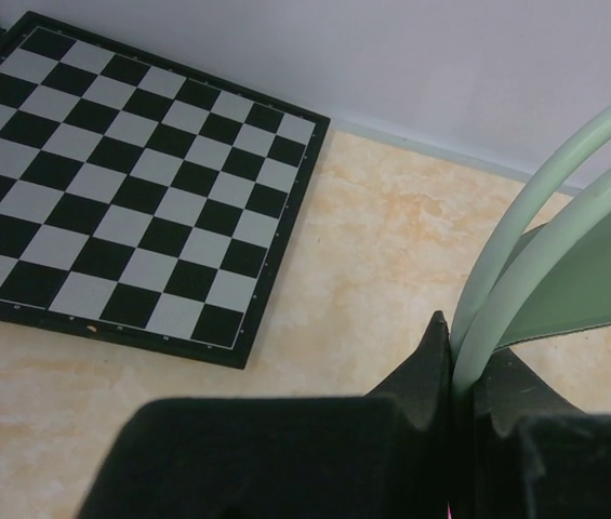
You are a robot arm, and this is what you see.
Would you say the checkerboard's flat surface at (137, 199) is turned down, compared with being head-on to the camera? no
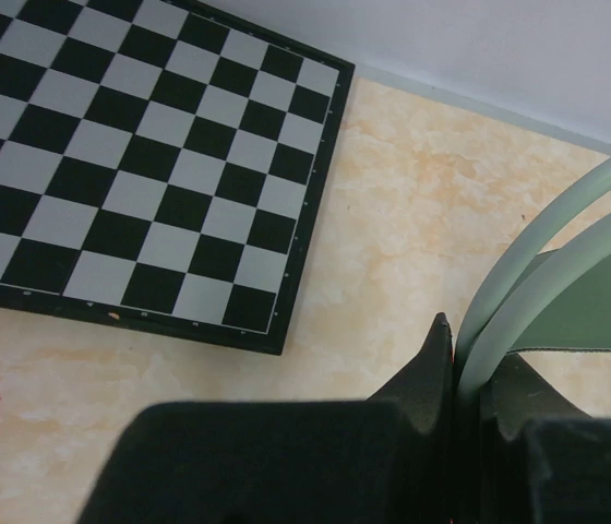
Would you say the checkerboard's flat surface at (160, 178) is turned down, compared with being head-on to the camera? no
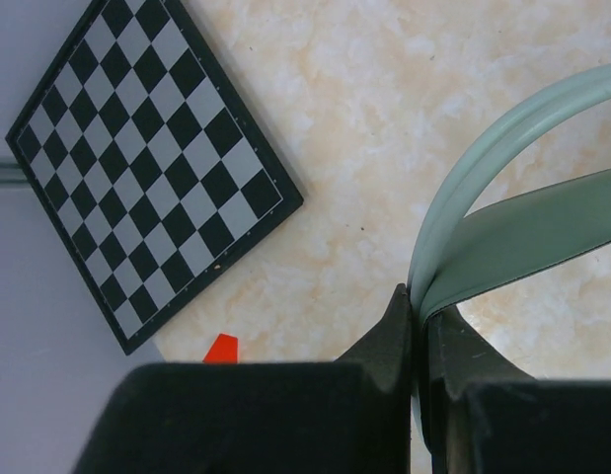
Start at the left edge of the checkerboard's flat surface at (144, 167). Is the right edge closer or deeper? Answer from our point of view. closer
